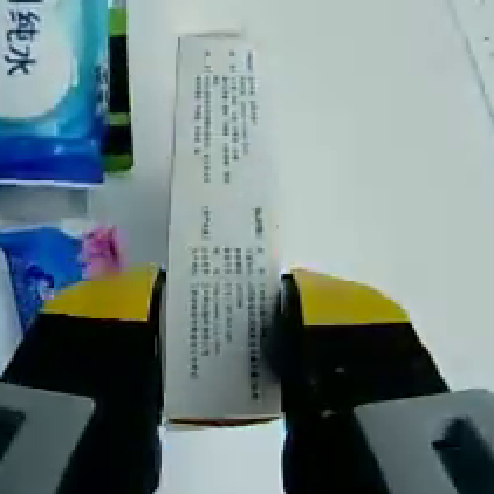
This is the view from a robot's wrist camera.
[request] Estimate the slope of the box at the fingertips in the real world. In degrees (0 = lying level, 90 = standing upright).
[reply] 9 degrees.
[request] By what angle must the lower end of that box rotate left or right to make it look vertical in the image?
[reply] 0 degrees.
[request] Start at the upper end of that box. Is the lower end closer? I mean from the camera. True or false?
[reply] True.
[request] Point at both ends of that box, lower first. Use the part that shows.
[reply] x=219, y=426 and x=222, y=36
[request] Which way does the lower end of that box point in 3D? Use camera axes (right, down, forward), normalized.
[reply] (0.02, 0.96, -0.29)
